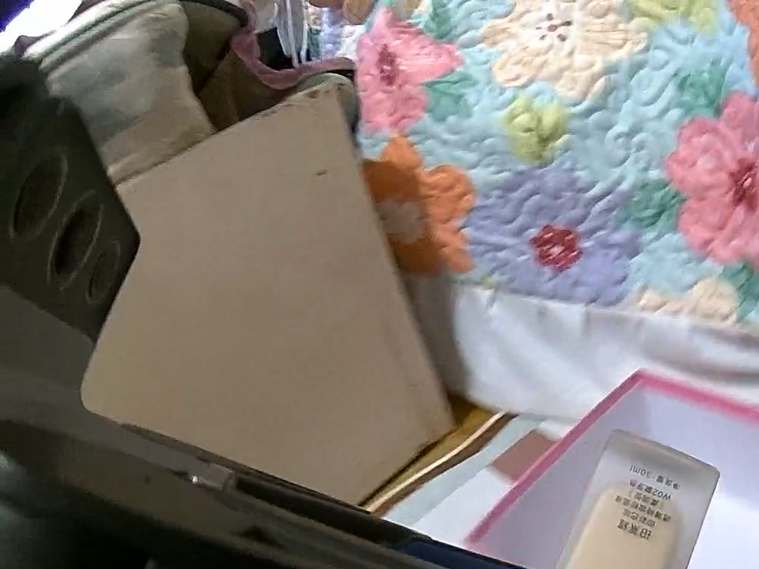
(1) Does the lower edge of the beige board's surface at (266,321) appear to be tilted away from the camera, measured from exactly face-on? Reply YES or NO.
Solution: YES
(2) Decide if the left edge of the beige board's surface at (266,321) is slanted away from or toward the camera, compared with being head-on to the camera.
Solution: toward
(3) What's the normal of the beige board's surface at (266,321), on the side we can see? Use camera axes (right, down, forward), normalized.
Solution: x=0.47, y=0.13, z=-0.87
